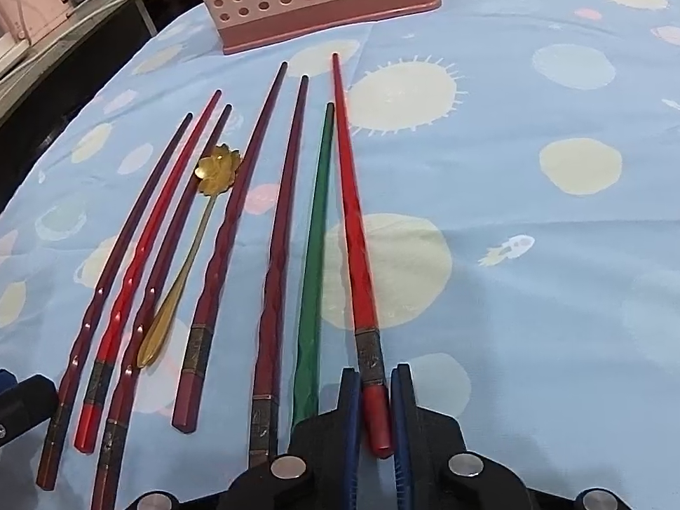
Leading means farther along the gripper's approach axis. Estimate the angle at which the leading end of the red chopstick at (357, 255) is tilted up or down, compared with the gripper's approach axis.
39° up

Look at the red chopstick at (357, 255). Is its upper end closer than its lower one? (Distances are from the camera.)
nope

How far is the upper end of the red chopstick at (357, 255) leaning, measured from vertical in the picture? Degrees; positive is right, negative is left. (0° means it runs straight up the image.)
-7

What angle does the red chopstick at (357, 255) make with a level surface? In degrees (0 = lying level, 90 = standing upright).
0°

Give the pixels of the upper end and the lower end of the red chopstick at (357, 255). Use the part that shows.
(334, 54) and (383, 457)

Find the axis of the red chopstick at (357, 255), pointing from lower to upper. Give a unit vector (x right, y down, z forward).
[-0.07, -0.77, 0.63]

